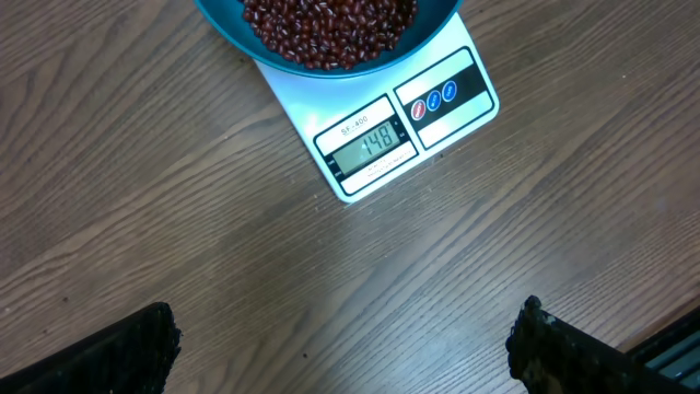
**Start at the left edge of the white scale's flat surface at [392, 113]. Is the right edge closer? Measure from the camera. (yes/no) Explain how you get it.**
Normal (right, down, forward): x=0.12, y=0.21, z=-0.97
Result: No.

